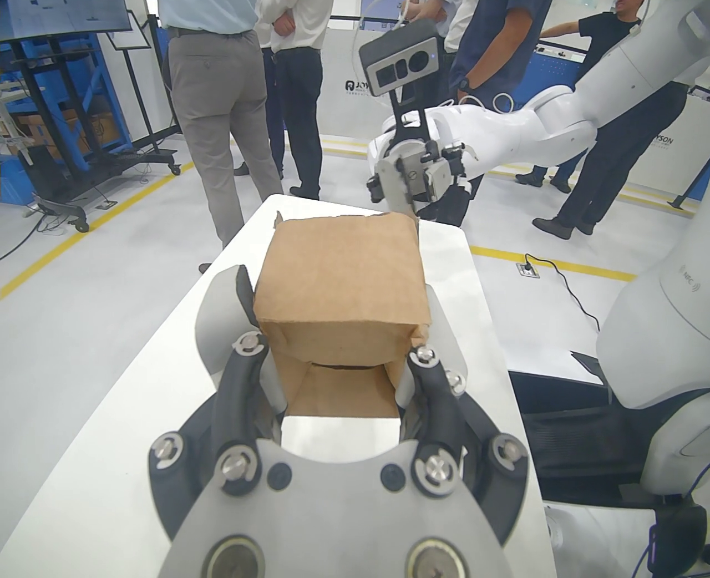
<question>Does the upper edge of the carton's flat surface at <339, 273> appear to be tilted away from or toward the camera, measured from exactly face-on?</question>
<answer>away from the camera</answer>
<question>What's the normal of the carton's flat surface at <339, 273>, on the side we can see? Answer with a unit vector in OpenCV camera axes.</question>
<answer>(-0.01, -0.71, -0.70)</answer>
